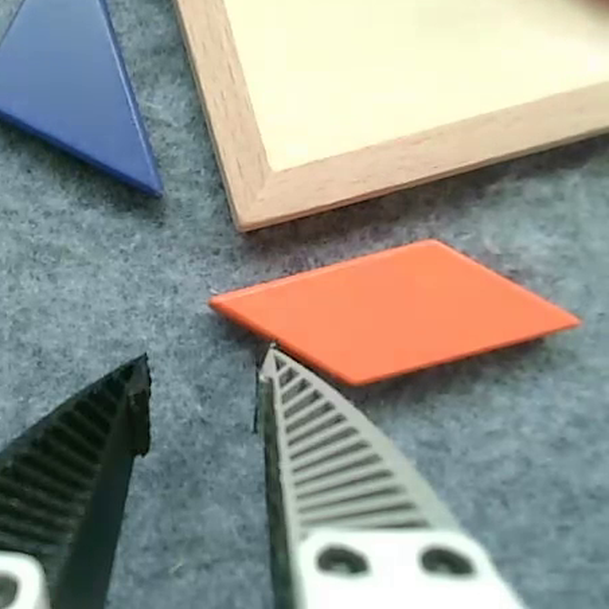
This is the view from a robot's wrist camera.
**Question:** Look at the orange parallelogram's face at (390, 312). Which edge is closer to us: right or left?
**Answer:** Left.

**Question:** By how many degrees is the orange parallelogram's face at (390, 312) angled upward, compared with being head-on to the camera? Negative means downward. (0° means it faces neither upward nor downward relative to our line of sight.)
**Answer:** 5

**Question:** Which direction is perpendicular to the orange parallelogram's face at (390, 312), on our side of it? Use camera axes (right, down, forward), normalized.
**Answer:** (0.18, -0.09, -0.98)

